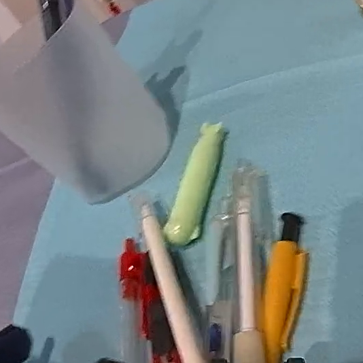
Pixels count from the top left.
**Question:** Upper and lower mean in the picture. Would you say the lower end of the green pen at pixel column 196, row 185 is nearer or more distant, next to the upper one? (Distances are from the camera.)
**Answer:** nearer

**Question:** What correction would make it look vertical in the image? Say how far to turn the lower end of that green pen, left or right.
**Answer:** turn it right by 18°

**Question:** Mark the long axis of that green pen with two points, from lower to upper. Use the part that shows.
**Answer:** column 177, row 248 and column 217, row 122

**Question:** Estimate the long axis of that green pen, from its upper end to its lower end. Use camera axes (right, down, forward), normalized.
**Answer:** [-0.27, 0.83, -0.48]

